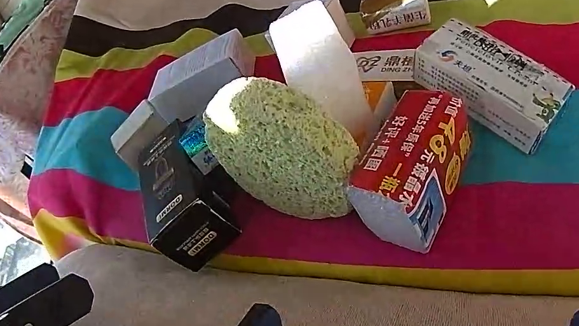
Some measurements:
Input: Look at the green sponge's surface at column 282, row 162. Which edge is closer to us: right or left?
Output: The right edge
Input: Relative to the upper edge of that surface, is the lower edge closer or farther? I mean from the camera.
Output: Farther
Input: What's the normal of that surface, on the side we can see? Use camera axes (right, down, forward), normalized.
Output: x=-0.51, y=0.73, z=-0.46
